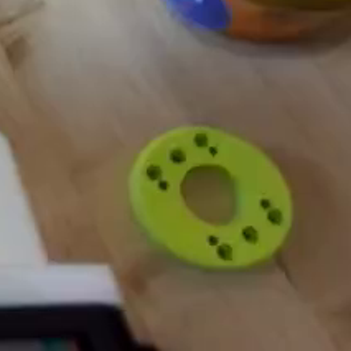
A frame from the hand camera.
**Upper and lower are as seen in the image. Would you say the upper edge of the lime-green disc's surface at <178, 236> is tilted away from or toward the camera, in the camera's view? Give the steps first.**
Normal (right, down, forward): x=0.34, y=-0.24, z=-0.91
Result: Away

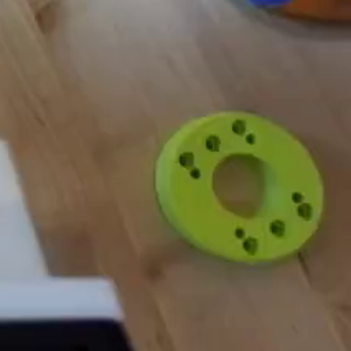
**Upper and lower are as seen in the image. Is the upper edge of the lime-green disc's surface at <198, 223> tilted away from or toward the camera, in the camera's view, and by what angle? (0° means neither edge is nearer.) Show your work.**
Normal (right, down, forward): x=0.41, y=-0.12, z=-0.90
Result: Away by 3°

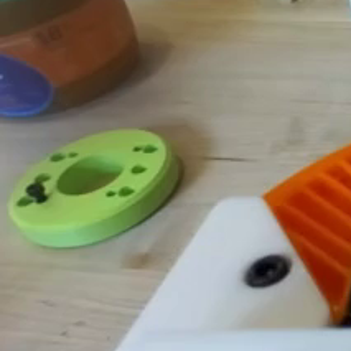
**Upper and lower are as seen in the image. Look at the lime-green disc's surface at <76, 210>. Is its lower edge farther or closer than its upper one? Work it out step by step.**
Normal (right, down, forward): x=-0.30, y=-0.69, z=-0.66
Result: Closer

